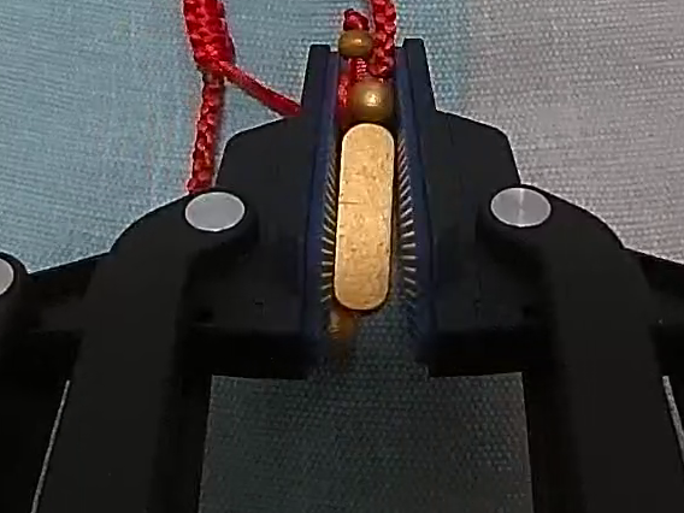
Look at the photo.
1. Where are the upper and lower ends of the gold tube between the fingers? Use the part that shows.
[369, 124] and [362, 313]
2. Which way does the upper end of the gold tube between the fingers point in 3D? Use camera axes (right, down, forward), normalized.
[0.05, -0.96, 0.29]
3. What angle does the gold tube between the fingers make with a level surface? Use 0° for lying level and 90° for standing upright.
10 degrees.
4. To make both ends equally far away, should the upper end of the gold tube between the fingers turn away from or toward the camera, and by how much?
Turn it 20 degrees toward the camera.
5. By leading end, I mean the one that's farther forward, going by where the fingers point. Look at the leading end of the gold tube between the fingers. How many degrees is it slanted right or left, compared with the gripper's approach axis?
3 degrees right.
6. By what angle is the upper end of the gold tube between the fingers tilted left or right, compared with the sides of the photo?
2 degrees right.
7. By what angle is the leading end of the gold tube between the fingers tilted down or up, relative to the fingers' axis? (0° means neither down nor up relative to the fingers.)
30 degrees up.
